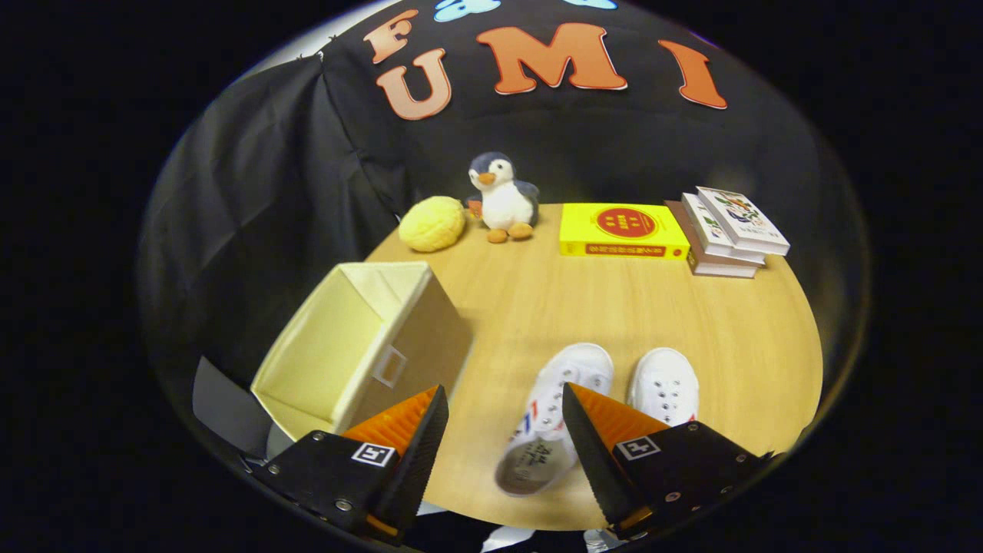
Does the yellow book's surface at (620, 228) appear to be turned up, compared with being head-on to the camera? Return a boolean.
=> True
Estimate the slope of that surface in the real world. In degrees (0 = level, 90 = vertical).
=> 1 degree
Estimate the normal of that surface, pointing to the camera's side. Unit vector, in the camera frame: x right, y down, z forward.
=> (-0.27, -0.69, -0.67)
